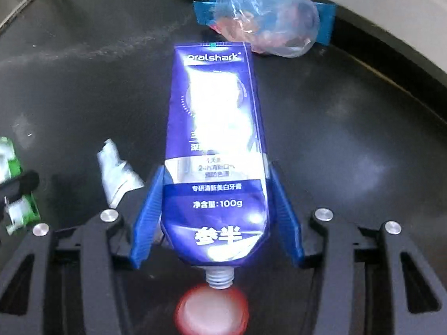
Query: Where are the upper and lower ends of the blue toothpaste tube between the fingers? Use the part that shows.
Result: [213, 42] and [218, 288]
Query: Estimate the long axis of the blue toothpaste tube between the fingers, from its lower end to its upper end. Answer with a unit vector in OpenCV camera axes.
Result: x=-0.04, y=-0.94, z=0.35
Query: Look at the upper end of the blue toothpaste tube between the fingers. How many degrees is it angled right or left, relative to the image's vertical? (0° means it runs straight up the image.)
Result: 1 degree left
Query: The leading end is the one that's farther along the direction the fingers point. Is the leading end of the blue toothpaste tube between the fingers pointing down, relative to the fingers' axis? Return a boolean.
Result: false
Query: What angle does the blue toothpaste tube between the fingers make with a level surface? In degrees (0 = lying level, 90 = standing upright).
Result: 8 degrees
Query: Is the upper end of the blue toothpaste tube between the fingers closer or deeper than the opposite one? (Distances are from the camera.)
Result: deeper
